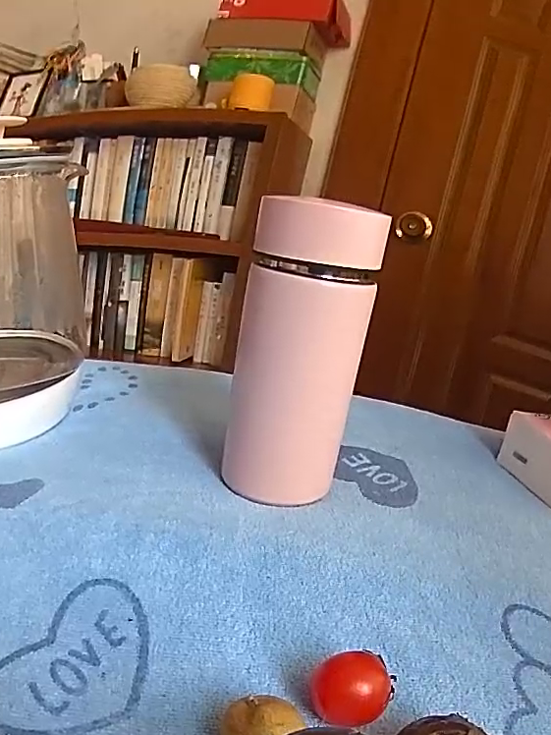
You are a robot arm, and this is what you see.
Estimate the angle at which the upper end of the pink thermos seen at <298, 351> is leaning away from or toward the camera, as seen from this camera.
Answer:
15 deg toward
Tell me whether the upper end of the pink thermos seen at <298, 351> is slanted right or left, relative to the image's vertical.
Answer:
Right
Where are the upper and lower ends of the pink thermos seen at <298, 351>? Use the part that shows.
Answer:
<329, 199> and <271, 506>
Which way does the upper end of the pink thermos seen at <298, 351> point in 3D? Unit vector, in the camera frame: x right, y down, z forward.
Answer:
[0.15, -0.95, -0.28]
